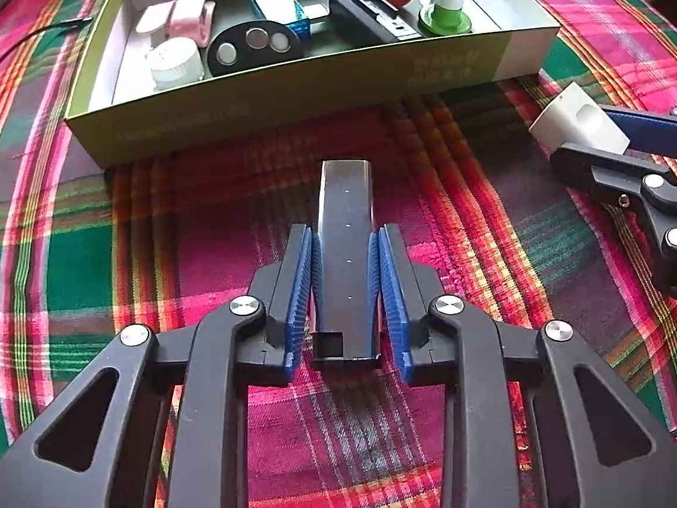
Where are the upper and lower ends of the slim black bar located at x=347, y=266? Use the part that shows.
x=347, y=159 and x=347, y=372

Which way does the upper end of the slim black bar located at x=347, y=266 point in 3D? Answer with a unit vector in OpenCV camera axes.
(0.01, -0.92, 0.39)

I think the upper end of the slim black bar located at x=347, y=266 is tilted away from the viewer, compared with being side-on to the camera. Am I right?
Yes

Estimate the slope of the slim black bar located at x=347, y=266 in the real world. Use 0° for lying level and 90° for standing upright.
3°

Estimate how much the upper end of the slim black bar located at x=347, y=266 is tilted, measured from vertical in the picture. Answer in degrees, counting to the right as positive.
0

